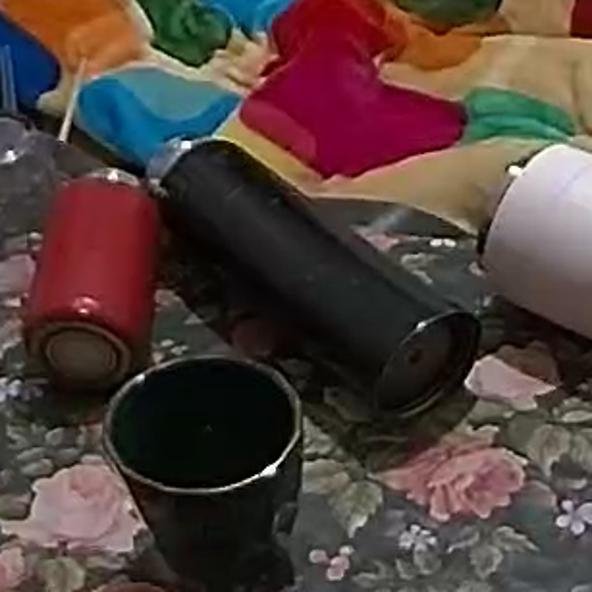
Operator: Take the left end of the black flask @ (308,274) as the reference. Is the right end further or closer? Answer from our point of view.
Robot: Closer
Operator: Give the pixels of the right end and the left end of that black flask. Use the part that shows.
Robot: (451,394) and (168,148)
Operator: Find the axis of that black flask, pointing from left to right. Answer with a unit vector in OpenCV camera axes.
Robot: [0.57, 0.54, -0.61]
